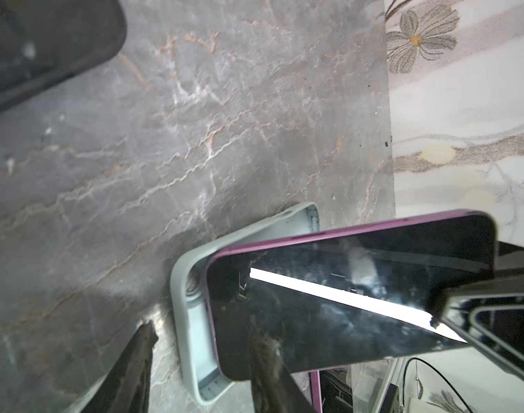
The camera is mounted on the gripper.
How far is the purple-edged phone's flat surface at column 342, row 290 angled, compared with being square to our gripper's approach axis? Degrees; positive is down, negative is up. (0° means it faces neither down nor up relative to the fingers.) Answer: -19
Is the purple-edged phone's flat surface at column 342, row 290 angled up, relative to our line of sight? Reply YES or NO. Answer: NO
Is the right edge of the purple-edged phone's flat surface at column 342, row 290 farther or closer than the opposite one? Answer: Farther
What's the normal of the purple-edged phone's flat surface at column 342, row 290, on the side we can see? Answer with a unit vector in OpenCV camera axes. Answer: x=0.24, y=0.13, z=-0.96
